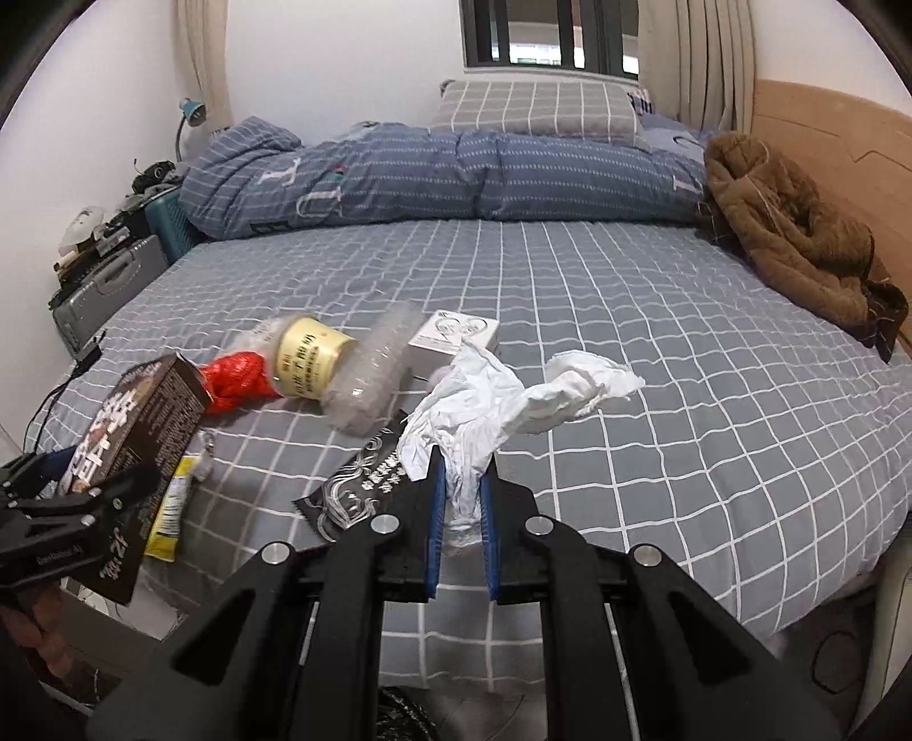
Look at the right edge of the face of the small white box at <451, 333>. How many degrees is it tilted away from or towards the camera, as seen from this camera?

Towards the camera by 3°

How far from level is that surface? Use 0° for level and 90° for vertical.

2°

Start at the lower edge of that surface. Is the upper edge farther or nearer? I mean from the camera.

Farther

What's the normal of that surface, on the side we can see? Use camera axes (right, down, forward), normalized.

(-0.02, -0.77, -0.64)

